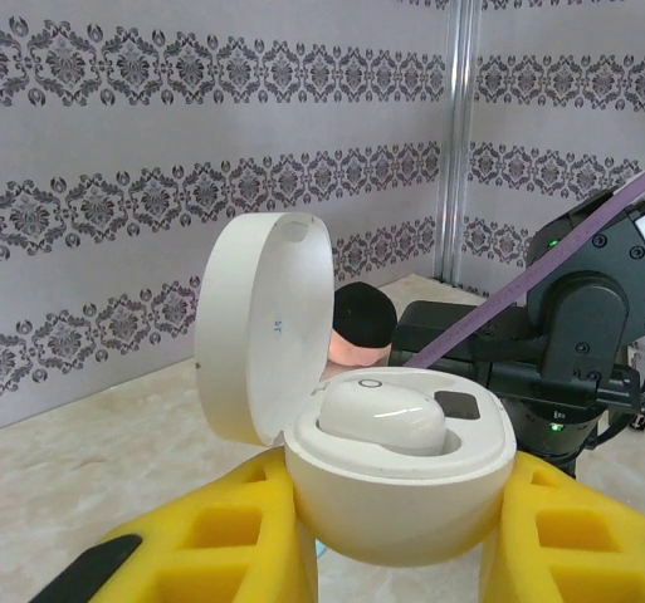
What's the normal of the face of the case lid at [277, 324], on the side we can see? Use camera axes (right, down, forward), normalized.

x=0.97, y=0.03, z=-0.23

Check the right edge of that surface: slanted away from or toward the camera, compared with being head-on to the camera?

Away

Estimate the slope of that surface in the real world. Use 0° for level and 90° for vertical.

88 deg

